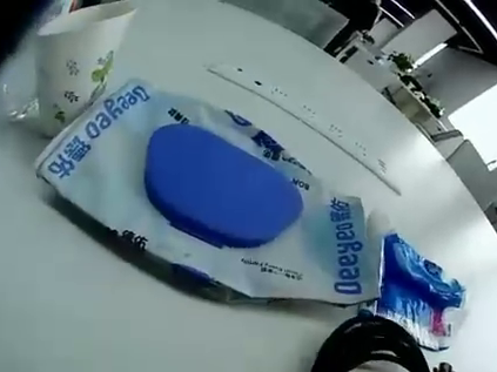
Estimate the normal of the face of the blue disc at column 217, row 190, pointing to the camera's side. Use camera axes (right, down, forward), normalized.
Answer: (0.43, -0.60, -0.67)
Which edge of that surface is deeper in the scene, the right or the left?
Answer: right
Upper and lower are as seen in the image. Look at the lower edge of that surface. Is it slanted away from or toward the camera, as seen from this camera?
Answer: toward
